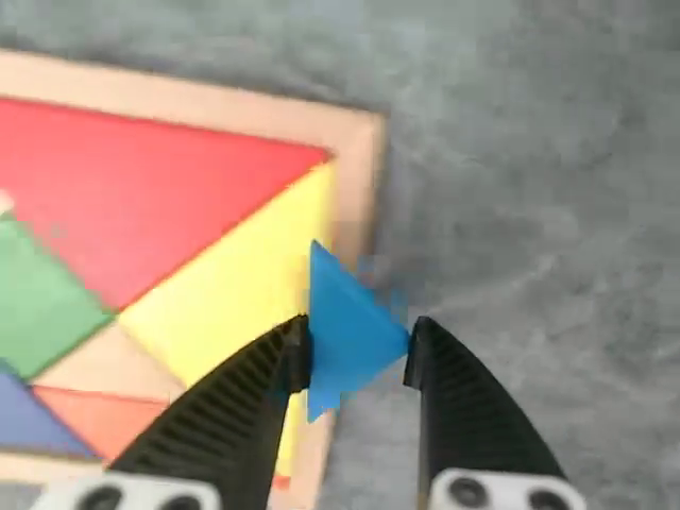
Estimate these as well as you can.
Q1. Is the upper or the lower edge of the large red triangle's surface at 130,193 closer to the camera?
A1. Upper

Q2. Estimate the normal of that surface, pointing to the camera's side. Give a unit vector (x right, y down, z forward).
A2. (0.00, 0.32, -0.95)

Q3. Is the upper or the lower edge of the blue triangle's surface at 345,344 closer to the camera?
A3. Upper

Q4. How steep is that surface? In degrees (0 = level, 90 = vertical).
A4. 2 deg

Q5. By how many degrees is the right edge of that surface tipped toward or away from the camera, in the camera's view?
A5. Away by 2 deg

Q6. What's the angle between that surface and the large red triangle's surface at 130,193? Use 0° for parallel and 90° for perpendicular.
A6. 3 deg

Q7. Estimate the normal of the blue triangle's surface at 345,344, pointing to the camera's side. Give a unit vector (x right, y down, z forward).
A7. (0.03, 0.36, -0.93)

